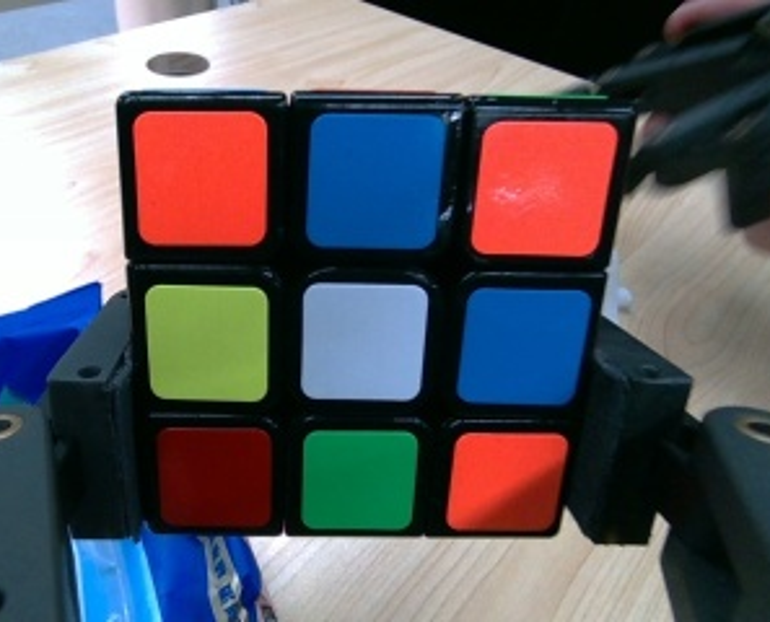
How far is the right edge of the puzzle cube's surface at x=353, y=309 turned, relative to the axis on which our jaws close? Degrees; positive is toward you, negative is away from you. 2
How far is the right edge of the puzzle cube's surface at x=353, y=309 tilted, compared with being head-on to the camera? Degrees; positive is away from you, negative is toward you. 5
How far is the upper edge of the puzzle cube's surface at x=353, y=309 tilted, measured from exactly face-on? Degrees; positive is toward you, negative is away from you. 16
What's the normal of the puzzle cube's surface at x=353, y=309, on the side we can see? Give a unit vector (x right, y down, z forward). [0.14, 0.28, -0.95]
